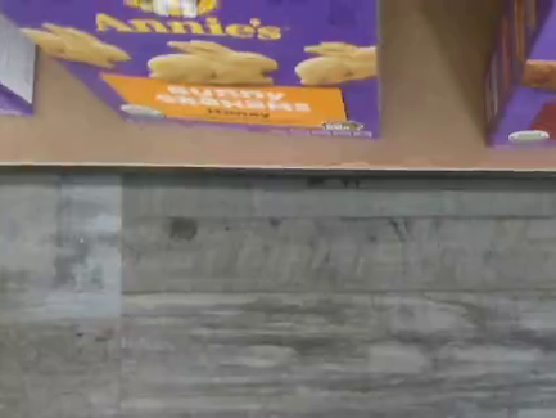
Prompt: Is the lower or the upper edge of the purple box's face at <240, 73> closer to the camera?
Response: The upper edge

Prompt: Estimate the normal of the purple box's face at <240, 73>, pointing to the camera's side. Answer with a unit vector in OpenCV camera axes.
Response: (-0.05, 0.98, -0.17)

